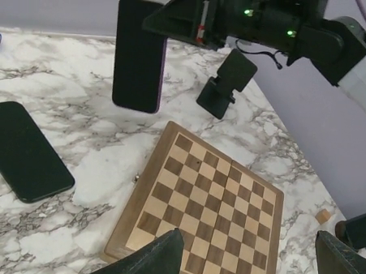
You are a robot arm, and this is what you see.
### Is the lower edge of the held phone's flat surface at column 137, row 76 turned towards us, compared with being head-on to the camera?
Yes.

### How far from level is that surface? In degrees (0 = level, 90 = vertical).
32 degrees.

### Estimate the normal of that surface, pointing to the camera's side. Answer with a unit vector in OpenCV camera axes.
[0.13, -0.22, -0.97]

